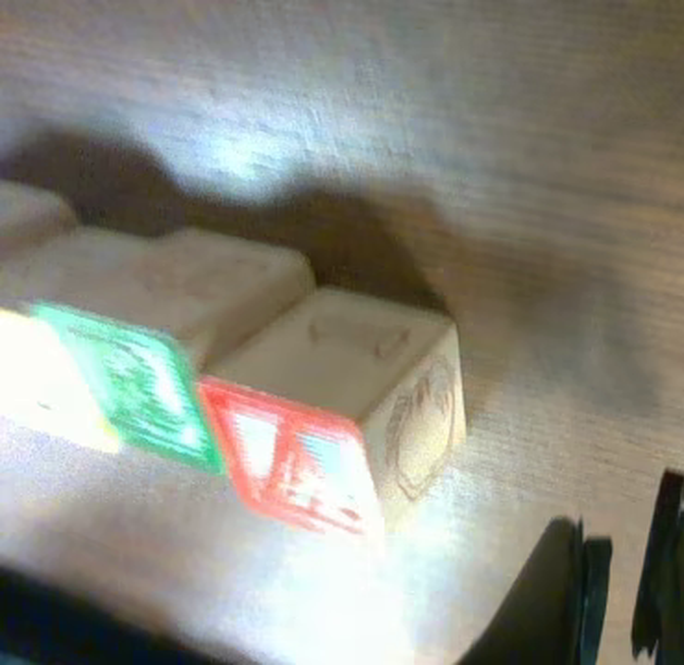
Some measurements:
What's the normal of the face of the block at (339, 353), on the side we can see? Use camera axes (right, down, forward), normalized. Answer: x=-0.15, y=-0.79, z=-0.59
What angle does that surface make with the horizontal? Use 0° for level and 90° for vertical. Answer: 88 degrees
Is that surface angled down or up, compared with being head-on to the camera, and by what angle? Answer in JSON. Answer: {"direction": "up", "degrees": 51}
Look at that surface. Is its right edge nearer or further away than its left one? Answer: Nearer
